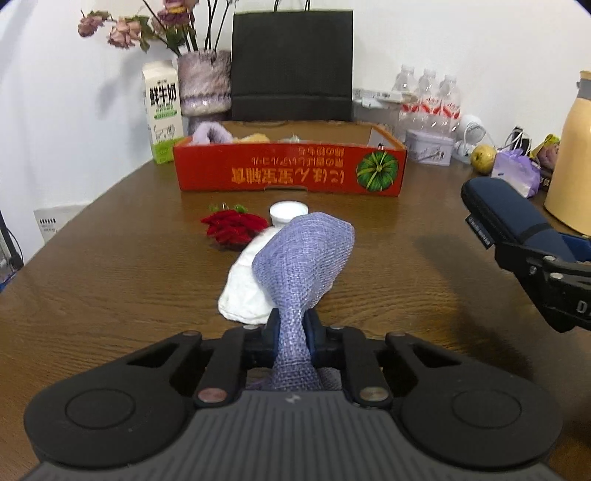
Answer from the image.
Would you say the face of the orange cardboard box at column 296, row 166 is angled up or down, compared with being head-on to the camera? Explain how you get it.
Normal (right, down, forward): (-0.06, 0.56, -0.83)
Result: down
